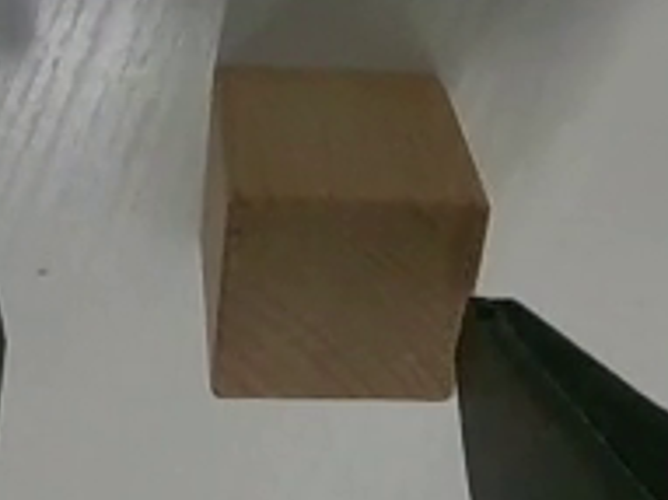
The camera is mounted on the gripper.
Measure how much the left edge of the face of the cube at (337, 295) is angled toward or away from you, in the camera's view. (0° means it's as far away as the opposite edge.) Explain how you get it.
Normal (right, down, forward): (0.19, 0.54, -0.82)
Result: 13° toward.
